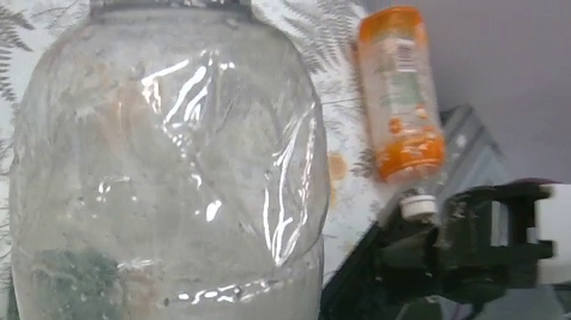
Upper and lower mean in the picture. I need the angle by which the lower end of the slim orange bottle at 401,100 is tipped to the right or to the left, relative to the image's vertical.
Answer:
6 deg to the right.
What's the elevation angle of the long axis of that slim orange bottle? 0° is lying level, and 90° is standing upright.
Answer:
1 deg.
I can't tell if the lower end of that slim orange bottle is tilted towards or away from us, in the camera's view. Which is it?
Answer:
Towards us.
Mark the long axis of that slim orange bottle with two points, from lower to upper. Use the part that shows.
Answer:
410,184 and 391,7
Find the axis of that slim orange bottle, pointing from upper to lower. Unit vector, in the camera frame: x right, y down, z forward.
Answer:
[0.08, 0.92, -0.39]
